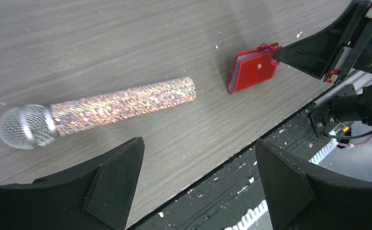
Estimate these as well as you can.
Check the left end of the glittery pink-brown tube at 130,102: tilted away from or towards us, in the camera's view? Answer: towards
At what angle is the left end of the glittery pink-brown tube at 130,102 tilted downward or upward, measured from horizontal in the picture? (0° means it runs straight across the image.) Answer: 14 degrees down
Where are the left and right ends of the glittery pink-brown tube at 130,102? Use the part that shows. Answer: 54,122 and 194,86
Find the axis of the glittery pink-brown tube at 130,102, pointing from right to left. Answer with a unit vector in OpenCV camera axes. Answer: (-0.87, 0.28, -0.40)
